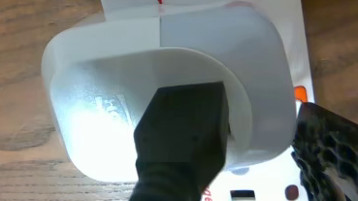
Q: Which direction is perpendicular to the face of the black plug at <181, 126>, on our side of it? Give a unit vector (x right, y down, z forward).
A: x=-0.13, y=-0.90, z=-0.42
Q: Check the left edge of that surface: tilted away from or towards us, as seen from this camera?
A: away from us
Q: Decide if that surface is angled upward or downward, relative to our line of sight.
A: upward
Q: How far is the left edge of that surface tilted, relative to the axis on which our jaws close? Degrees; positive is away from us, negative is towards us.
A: 11
